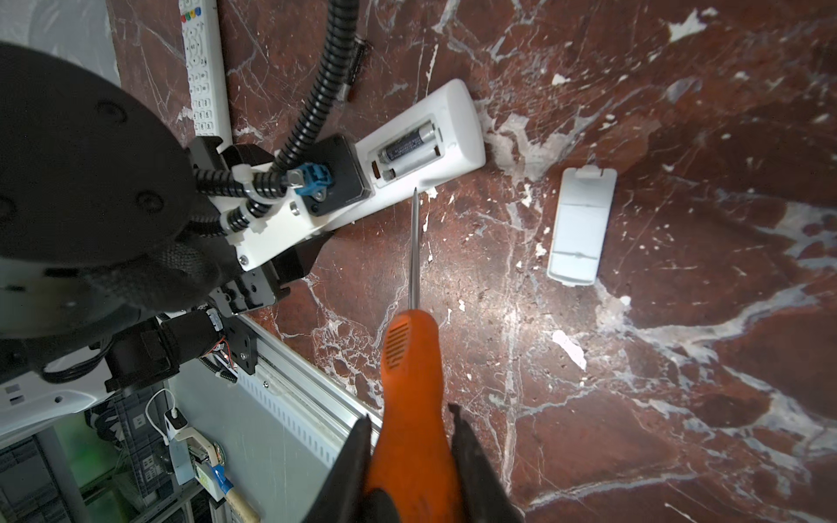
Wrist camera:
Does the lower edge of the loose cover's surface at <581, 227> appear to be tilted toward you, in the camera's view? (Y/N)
N

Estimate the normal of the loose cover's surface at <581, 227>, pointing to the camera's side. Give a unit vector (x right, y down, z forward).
[-0.54, 0.23, -0.81]

